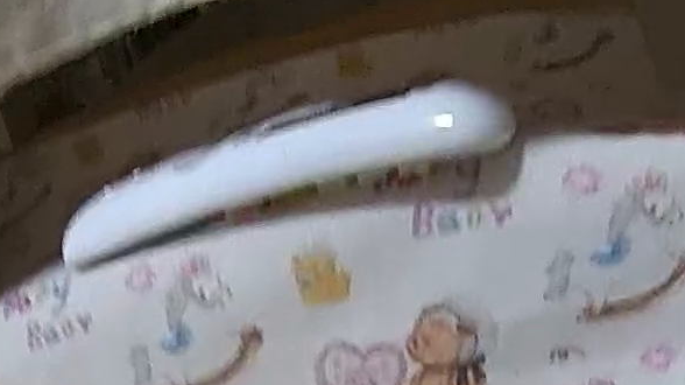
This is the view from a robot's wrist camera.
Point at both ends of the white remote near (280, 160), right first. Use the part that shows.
(512, 110) and (58, 245)
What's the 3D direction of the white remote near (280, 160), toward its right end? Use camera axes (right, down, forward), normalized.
[0.91, -0.21, -0.35]
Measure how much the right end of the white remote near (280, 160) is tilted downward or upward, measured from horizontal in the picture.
Up by 17°.
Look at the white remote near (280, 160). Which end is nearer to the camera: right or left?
Right.
